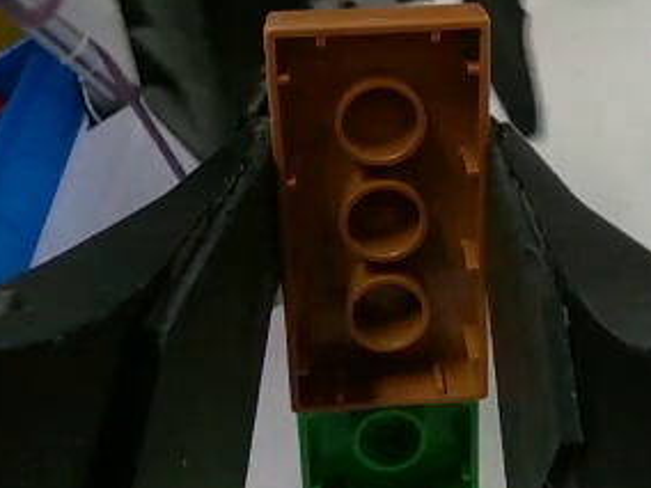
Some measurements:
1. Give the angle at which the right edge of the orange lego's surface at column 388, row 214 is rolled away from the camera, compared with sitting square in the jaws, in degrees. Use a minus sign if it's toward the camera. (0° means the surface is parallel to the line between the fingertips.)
3
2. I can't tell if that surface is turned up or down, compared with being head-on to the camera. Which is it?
Down
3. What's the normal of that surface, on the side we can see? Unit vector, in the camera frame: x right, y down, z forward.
[-0.04, 0.50, -0.87]
